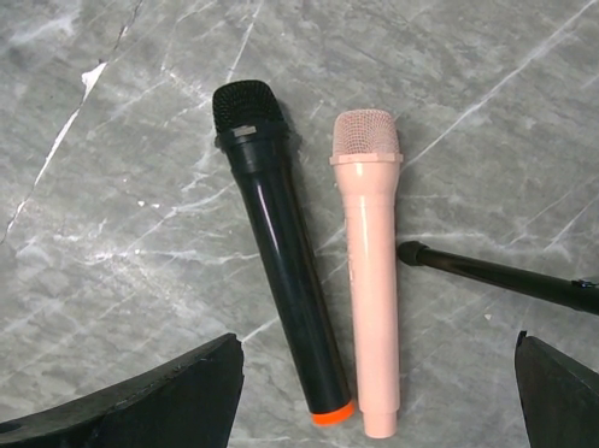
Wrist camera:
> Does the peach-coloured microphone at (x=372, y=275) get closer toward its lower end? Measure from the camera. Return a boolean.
False
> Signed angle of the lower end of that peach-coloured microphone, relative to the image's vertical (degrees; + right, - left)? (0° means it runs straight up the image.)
3
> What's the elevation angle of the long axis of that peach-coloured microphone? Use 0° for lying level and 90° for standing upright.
5°.
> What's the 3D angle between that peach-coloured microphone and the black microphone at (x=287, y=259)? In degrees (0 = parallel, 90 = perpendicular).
12°.
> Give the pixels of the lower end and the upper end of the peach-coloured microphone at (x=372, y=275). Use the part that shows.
(x=380, y=438) and (x=364, y=109)
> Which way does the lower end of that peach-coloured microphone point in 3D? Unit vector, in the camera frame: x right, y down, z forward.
[0.07, 0.99, 0.09]
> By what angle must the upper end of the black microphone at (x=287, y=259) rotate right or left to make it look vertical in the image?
Turn it right by 17°.
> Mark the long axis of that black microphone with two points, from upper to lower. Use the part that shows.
(x=233, y=82) and (x=337, y=423)
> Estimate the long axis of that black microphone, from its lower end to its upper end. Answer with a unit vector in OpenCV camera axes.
[-0.27, -0.96, -0.05]
